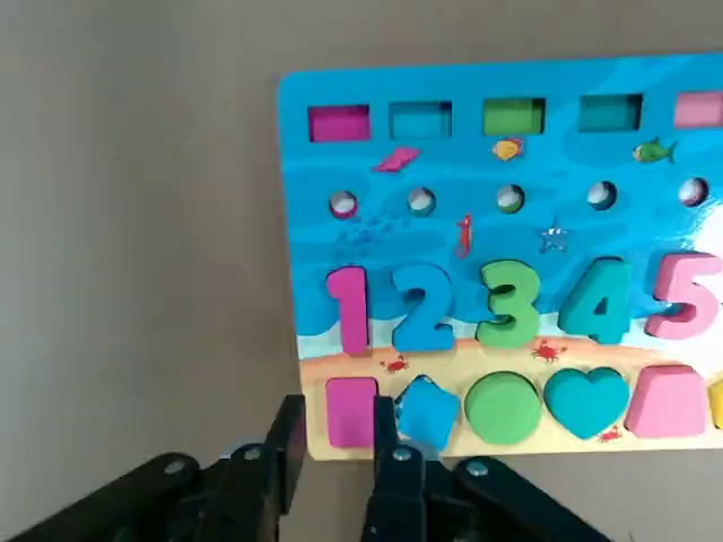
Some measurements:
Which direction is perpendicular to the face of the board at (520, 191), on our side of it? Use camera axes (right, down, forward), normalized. [-0.02, 0.19, -0.98]
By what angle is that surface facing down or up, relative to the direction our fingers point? Down by 4°
